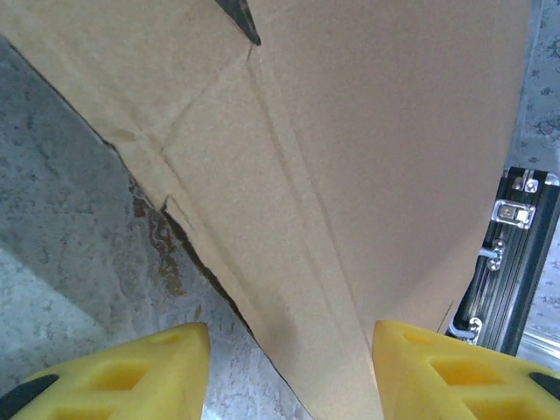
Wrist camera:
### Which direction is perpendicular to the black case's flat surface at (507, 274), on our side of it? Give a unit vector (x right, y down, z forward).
[-0.58, -0.05, -0.82]

